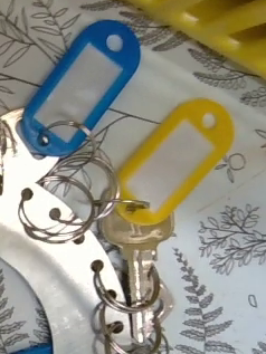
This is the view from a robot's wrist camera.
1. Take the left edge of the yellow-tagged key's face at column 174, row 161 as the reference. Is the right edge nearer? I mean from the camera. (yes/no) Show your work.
Normal (right, down, forward): (0.44, -0.02, -0.90)
Result: No
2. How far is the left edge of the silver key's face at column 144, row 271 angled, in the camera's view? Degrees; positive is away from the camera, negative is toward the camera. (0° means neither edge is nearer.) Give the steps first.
Normal (right, down, forward): (0.50, 0.05, -0.87)
Result: -32
